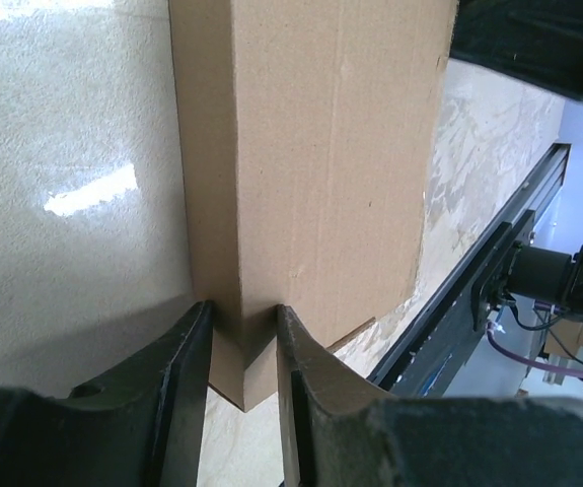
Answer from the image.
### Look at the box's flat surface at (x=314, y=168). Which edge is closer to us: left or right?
left

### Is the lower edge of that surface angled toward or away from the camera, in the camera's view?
away

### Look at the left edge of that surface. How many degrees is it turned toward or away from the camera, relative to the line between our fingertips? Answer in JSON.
{"direction": "toward", "degrees": 42}

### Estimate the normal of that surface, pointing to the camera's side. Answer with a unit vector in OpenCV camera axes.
[0.72, 0.28, -0.63]

